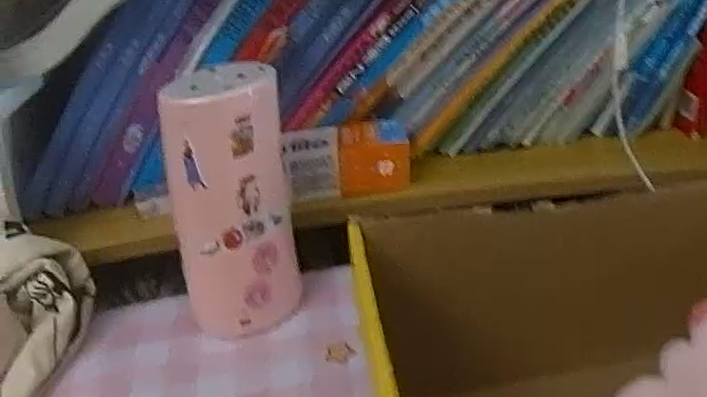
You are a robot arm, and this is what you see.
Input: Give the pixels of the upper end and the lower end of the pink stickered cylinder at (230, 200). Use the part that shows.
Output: (219, 66) and (253, 334)
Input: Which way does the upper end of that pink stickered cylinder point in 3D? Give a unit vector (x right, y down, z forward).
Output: x=-0.08, y=-0.92, z=-0.39
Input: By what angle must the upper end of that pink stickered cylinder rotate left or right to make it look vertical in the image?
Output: Turn it 7° right
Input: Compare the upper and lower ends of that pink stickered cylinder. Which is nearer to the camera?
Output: Upper
